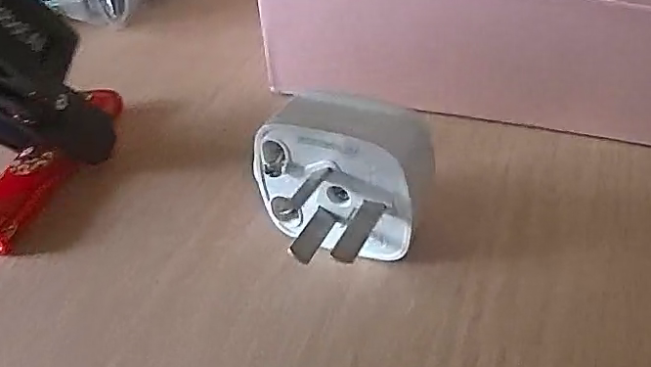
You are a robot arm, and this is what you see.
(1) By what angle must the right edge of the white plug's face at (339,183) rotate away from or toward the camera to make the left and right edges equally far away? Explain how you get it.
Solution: Normal (right, down, forward): (-0.39, 0.50, -0.77)
Result: Turn it away from the camera by 26 deg.
